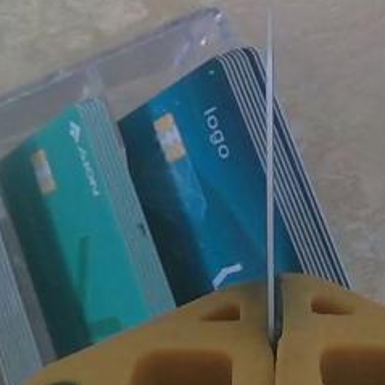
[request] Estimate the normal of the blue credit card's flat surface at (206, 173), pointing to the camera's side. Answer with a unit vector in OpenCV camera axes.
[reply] x=-0.64, y=0.23, z=-0.73
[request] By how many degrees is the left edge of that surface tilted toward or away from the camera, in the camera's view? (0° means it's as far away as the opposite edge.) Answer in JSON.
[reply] {"direction": "away", "degrees": 40}
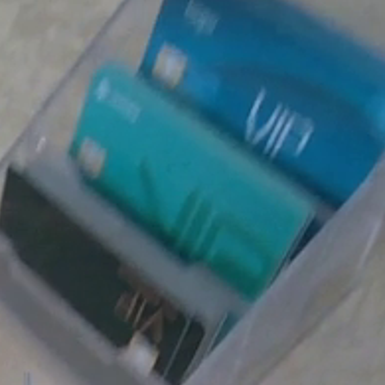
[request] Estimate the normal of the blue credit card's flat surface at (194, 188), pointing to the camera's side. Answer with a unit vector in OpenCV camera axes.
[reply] x=-0.50, y=-0.01, z=-0.87
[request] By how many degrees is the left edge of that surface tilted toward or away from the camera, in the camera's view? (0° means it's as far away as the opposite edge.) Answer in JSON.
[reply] {"direction": "away", "degrees": 30}
